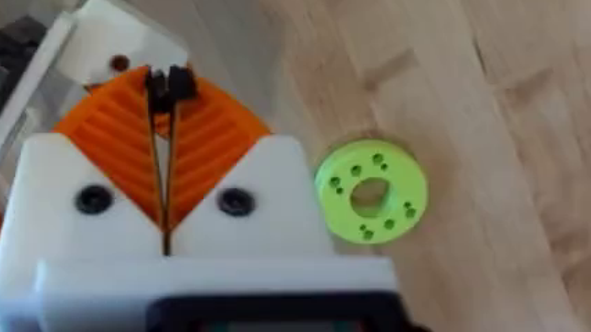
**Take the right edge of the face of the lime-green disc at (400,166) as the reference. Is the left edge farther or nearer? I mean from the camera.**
nearer

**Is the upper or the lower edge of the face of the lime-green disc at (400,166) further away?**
the lower edge

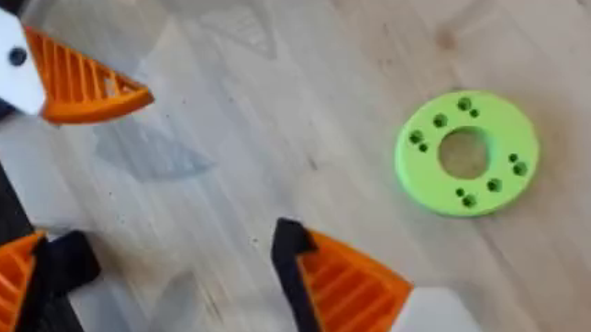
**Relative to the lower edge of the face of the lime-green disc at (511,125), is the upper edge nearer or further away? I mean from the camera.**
further away

